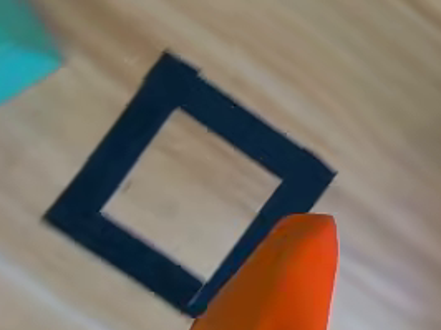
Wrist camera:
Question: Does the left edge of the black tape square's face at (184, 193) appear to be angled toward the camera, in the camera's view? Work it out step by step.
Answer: Normal (right, down, forward): x=-0.34, y=-0.02, z=-0.94
Result: No.

